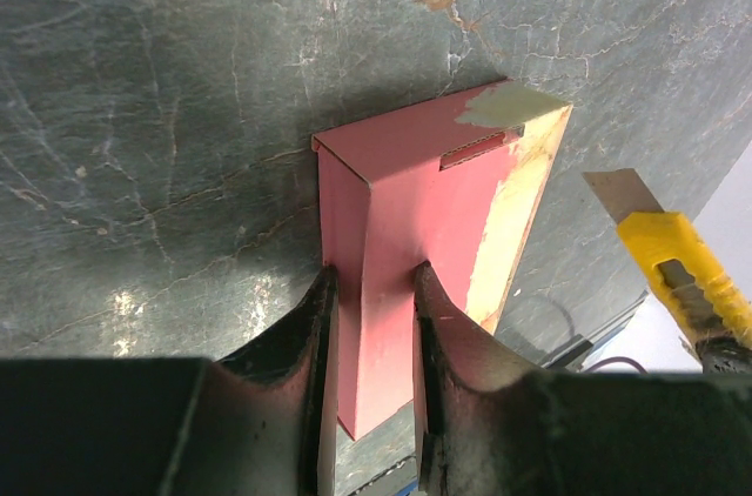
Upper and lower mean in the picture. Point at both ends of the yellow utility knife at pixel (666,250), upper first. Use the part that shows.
(602,162) and (740,352)
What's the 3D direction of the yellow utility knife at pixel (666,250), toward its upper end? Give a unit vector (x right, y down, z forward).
[-0.47, -0.86, 0.21]
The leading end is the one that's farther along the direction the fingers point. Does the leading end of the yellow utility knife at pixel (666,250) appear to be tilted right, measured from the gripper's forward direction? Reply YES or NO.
NO
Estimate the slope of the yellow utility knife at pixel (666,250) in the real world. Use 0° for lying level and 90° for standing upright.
63 degrees
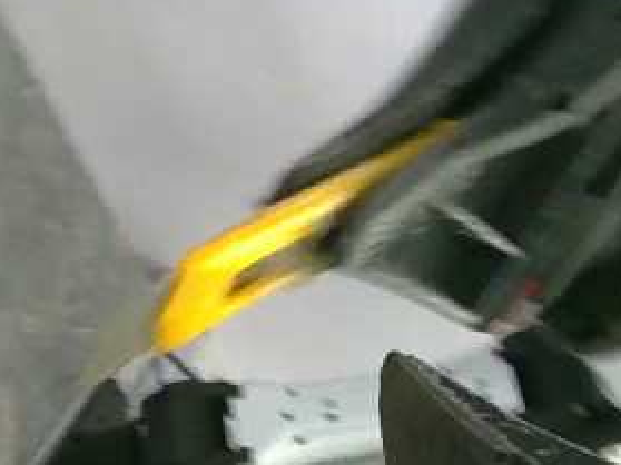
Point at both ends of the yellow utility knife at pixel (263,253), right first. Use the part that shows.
(446,117) and (88,382)
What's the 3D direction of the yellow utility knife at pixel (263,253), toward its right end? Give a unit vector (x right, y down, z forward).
[0.60, -0.46, 0.65]
